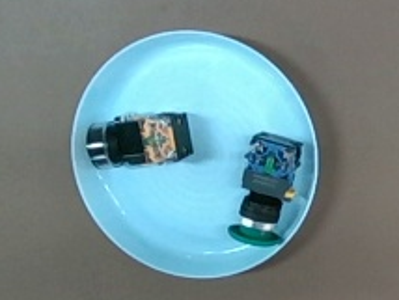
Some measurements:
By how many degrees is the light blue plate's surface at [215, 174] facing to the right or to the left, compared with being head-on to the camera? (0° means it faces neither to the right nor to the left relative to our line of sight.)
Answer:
20° to the left
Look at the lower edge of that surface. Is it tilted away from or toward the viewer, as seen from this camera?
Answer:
away from the viewer
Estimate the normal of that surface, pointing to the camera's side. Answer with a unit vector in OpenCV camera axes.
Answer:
[-0.35, 0.18, -0.92]
